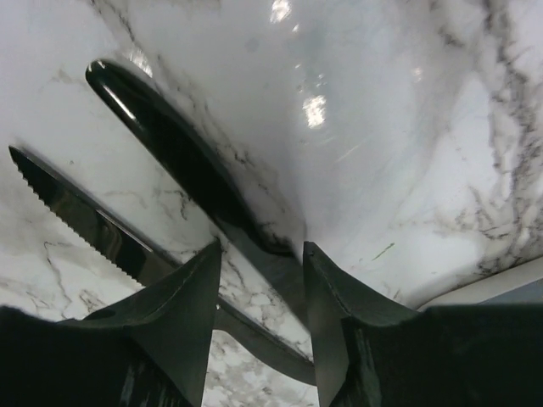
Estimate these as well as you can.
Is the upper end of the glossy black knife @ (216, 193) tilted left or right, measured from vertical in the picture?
Left

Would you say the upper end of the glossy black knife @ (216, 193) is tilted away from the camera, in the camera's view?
No

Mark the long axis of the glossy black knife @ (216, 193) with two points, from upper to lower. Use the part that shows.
(101, 56) and (317, 315)

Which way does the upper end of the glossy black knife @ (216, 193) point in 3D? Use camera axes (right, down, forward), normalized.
x=-0.49, y=-0.68, z=-0.55

